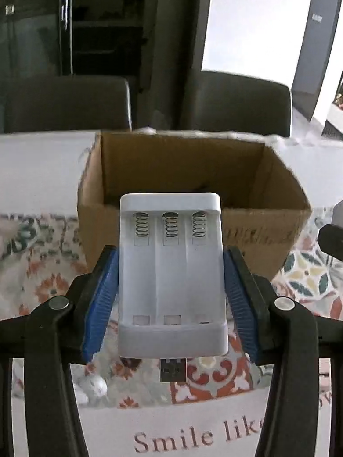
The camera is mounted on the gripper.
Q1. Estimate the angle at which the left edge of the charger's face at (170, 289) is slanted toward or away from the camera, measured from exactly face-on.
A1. 0 degrees.

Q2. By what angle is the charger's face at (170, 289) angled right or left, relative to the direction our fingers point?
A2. 1 degree left.

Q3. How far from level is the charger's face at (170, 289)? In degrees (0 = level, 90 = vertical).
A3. 29 degrees.

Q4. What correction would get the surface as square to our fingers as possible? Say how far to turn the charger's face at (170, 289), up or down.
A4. Turn it 38 degrees down.

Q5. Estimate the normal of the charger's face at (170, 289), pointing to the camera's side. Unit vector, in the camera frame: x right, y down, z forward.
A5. (0.01, -0.23, -0.97)

